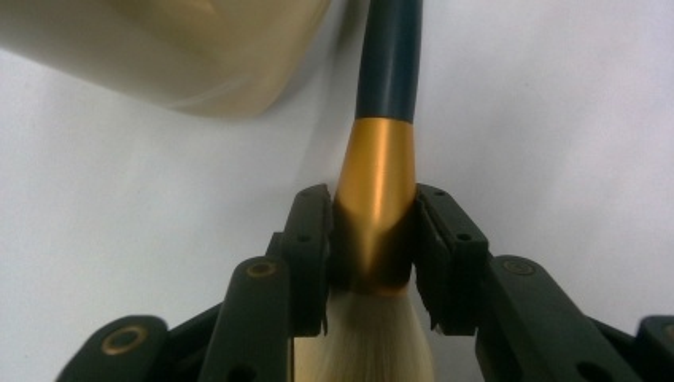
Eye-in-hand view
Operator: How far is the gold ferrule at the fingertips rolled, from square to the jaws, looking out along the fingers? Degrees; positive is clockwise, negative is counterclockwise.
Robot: 3
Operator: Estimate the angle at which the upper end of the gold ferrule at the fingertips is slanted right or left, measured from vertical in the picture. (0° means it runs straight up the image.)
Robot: 3° right
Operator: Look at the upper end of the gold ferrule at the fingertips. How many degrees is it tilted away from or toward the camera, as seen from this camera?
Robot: 1° away from the camera
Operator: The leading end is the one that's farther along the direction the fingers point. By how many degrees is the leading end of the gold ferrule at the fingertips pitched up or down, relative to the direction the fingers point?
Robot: 69° up
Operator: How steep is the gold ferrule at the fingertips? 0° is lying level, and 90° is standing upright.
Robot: 6°
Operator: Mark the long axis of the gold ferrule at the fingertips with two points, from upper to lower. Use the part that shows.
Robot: (378, 119) and (370, 293)
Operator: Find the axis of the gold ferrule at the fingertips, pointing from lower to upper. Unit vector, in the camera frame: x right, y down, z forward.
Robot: [0.05, -1.00, 0.06]
